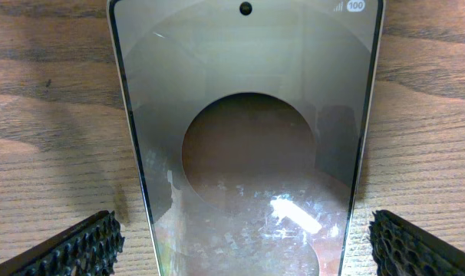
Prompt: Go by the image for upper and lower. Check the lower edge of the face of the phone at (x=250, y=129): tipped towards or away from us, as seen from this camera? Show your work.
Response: Normal (right, down, forward): [-0.01, 0.37, -0.93]
Result: away from us

